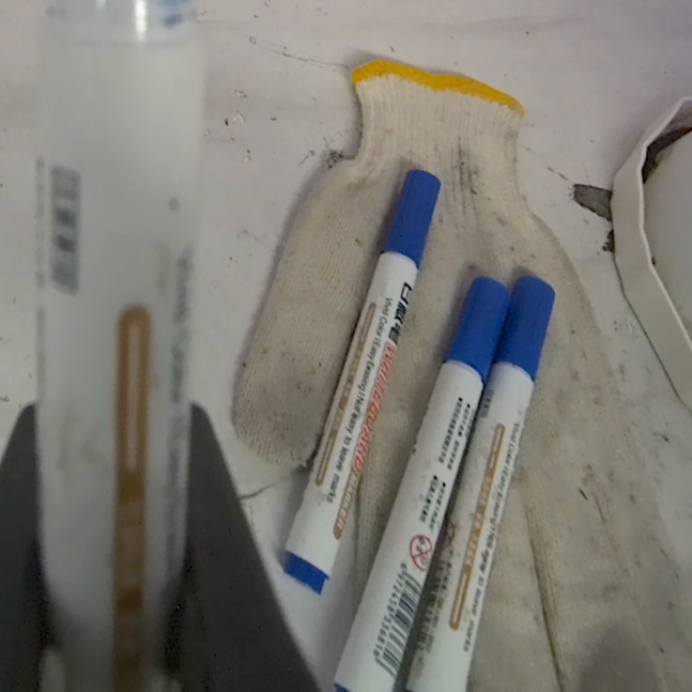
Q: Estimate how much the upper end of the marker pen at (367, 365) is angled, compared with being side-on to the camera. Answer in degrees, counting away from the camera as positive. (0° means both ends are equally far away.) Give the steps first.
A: Ends: upper (425, 171); lower (301, 583)
Axis, lower to upper (right, down, forward): x=0.35, y=-0.89, z=0.30
Result: 18
